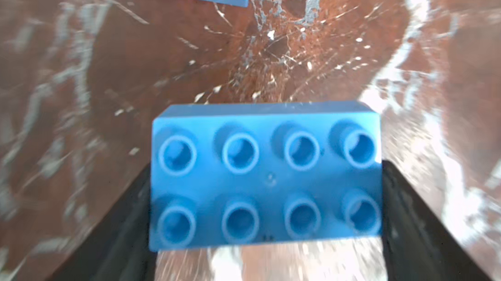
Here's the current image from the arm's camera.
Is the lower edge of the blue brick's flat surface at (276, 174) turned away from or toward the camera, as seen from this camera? away
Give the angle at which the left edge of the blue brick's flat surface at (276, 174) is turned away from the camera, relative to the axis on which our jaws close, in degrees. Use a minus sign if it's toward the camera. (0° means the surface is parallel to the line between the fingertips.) -4
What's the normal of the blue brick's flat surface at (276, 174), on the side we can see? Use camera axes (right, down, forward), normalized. [0.03, 0.17, -0.98]
